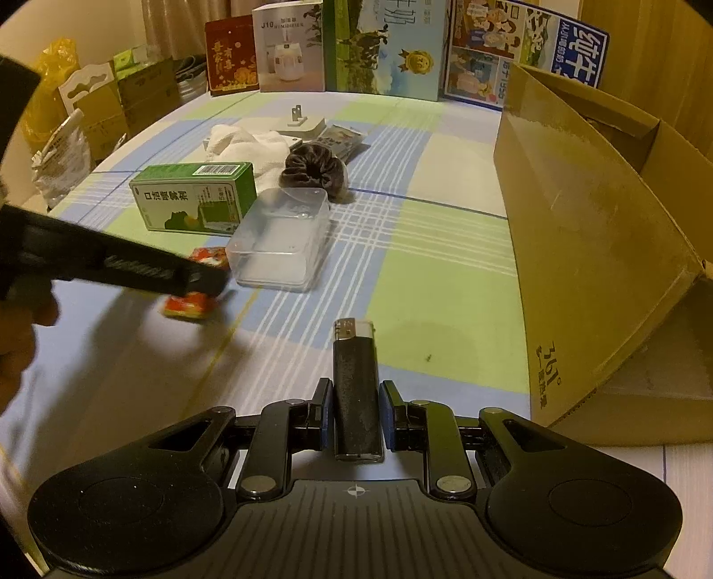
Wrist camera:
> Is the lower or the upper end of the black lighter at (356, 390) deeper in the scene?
The upper end
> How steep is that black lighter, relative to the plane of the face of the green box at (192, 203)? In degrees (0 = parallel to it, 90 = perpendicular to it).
77°
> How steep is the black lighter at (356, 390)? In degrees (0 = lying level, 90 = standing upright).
2°
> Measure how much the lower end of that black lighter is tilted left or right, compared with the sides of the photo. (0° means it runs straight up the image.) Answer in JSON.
{"direction": "right", "degrees": 3}
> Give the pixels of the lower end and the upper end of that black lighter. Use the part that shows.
(360, 462) and (352, 318)
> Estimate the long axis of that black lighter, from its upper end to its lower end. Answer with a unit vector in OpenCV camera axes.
[0.05, 0.72, -0.69]
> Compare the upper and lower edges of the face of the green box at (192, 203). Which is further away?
The lower edge
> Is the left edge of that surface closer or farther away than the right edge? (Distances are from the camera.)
Farther away
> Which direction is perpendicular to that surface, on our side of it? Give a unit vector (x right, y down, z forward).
[-0.18, 0.69, -0.70]
